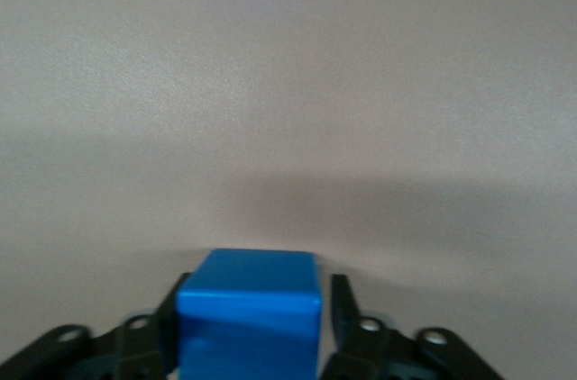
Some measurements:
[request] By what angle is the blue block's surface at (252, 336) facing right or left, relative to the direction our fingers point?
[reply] 0°
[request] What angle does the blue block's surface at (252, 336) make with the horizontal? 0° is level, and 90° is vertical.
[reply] 1°
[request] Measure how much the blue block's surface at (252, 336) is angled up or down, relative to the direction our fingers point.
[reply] 2° up
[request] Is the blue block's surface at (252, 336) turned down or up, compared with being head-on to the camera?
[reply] down
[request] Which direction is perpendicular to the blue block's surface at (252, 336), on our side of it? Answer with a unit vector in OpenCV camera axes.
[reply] [0.00, 0.15, -0.99]
